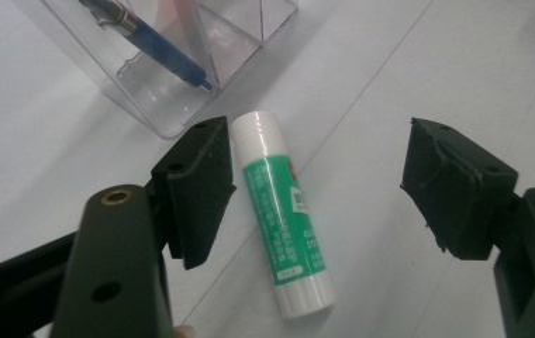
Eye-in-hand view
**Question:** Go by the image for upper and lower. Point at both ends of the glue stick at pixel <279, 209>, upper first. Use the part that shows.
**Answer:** <250, 112> and <310, 313>

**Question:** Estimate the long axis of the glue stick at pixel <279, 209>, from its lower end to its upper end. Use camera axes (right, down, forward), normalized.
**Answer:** x=-0.27, y=-0.91, z=0.31

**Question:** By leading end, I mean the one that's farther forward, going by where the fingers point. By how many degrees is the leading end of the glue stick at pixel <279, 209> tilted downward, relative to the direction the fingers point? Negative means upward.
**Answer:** -55

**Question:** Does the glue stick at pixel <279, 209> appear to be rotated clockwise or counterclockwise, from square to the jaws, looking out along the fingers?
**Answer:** counterclockwise

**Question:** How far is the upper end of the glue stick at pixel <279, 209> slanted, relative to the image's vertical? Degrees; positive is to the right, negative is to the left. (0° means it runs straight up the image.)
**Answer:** -17

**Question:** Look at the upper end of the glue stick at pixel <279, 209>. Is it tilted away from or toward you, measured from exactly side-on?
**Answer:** away from me

